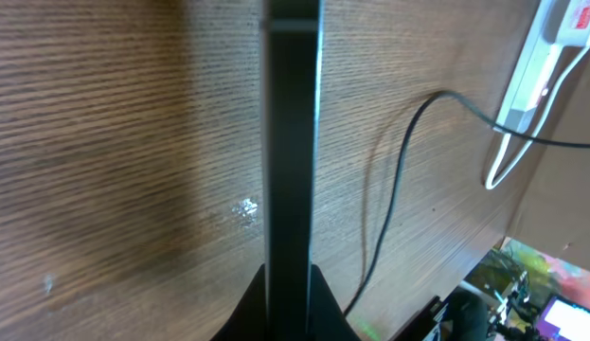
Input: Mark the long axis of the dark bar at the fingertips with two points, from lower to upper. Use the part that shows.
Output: (288,339) and (291,0)
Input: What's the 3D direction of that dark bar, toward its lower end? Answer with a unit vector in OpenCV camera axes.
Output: (-0.01, 0.94, 0.34)
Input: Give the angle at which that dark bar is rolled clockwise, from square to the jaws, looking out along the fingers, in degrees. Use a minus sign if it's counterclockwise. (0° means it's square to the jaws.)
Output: 0
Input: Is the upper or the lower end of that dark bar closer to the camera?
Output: upper
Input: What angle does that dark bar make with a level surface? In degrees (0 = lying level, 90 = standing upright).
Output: 7°
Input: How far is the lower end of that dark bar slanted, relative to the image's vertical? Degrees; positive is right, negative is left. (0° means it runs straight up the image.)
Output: -1
